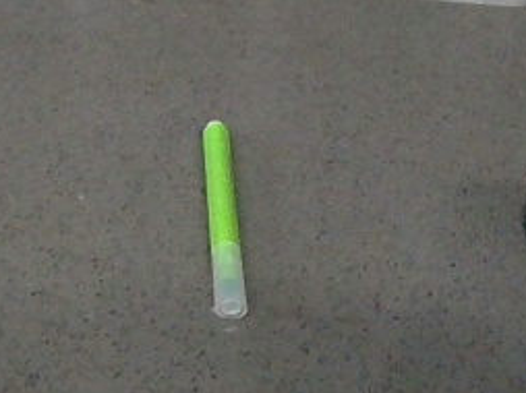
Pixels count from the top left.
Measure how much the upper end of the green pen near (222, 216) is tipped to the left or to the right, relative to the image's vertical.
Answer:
4 deg left
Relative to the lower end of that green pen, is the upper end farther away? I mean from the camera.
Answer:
yes
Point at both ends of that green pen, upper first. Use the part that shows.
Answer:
(215, 120) and (230, 318)
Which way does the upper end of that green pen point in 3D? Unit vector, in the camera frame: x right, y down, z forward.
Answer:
(-0.09, -0.72, 0.69)
